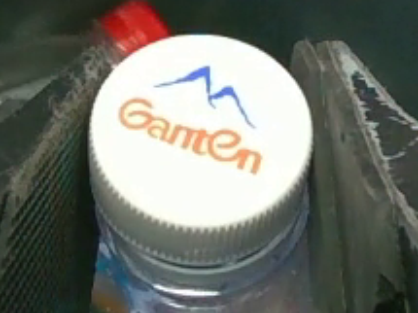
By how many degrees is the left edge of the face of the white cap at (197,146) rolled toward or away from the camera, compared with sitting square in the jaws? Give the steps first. Normal (right, down, forward): x=-0.02, y=-0.50, z=-0.87
Line between the fingertips: x=1.00, y=0.01, z=-0.05
Result: Toward the camera by 1 degree
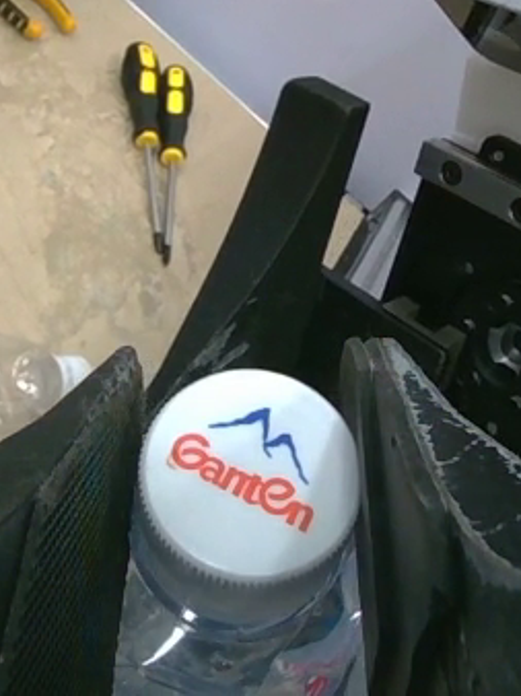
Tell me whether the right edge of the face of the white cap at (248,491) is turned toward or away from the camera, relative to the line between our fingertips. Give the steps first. Normal (right, down, forward): x=0.19, y=-0.49, z=-0.85
Line between the fingertips: x=1.00, y=0.01, z=-0.04
Result: Away from the camera
